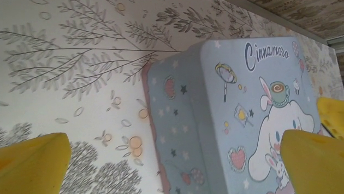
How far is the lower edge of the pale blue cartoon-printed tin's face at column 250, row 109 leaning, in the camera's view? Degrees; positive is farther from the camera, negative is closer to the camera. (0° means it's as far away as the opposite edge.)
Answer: -6
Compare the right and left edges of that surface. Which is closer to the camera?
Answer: Left.
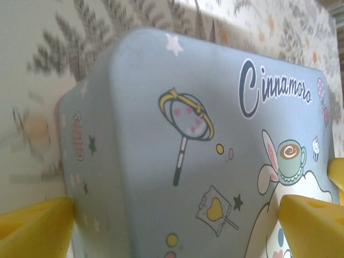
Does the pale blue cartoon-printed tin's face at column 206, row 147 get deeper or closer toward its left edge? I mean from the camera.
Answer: Closer.
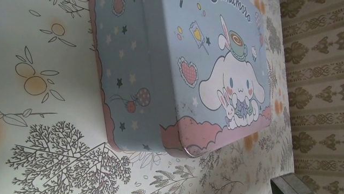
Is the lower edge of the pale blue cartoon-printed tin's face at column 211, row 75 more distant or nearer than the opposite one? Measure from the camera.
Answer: Nearer.
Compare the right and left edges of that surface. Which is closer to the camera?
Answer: Left.
